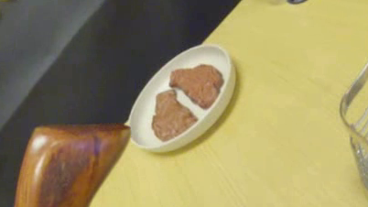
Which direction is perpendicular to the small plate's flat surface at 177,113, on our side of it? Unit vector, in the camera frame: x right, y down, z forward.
(-0.61, -0.56, -0.56)
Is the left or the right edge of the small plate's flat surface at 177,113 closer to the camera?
The right edge
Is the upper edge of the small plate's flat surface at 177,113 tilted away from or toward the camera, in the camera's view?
Away
